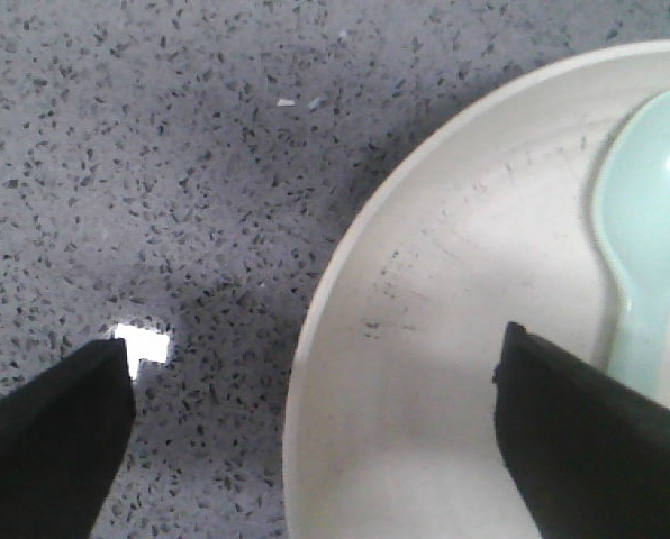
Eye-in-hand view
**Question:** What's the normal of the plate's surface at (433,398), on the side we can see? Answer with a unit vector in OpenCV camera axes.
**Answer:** x=0.07, y=-0.02, z=-1.00

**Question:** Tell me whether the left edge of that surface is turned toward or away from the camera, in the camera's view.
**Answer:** Toward

